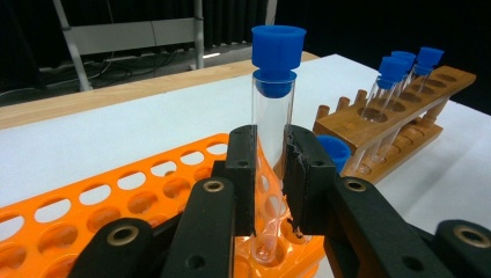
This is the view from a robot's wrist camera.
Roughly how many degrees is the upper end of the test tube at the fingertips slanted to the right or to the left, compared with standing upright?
to the left by 7°

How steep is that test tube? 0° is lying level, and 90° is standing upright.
81°

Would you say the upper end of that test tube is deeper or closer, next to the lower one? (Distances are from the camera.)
closer

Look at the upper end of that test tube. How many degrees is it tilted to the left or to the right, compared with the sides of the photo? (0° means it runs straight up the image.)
to the right by 3°

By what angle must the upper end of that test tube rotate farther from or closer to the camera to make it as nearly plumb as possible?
turn it closer to the camera by 6°

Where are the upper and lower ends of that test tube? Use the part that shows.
(278, 25) and (266, 263)

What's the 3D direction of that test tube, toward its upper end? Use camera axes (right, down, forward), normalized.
(-0.01, -0.86, -0.50)

